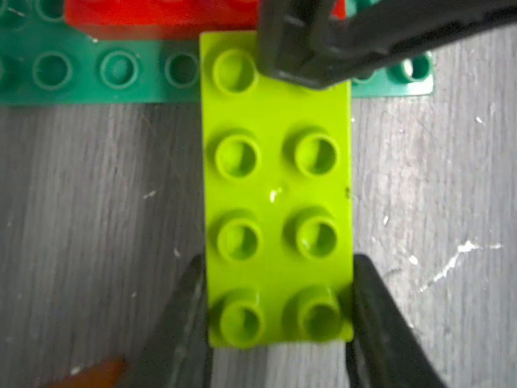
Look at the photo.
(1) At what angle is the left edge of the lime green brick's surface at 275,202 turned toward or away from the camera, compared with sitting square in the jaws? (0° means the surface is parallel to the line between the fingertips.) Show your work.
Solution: Normal (right, down, forward): (0.03, 0.24, -0.97)
Line between the fingertips: (1.00, 0.00, -0.04)
Result: toward the camera by 4°
